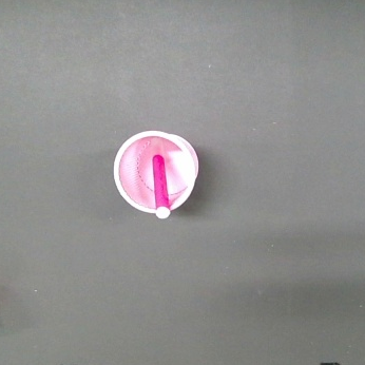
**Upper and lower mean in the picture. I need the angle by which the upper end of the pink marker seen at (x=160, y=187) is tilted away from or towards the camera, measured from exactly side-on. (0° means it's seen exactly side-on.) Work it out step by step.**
Ends: upper (x=157, y=155); lower (x=163, y=218)
Axis, lower to upper (right, down, forward): (-0.09, -0.66, 0.75)
Result: 49° away

